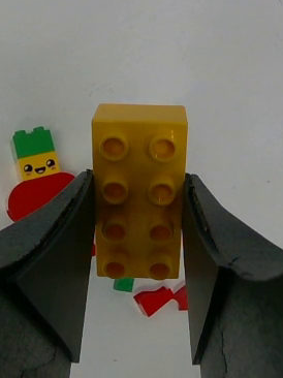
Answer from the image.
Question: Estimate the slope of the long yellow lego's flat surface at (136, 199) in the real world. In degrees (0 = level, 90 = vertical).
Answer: 39 degrees

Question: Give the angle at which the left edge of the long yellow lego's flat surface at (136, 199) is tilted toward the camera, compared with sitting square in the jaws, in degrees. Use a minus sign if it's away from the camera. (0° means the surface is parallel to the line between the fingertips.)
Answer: -1

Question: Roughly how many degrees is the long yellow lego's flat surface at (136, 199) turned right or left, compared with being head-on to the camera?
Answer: 4 degrees left

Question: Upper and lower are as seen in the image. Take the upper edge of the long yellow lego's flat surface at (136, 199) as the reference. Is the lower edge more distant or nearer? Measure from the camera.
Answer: more distant

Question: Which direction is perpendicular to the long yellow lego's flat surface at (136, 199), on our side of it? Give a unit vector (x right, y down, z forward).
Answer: (-0.05, 0.45, -0.89)

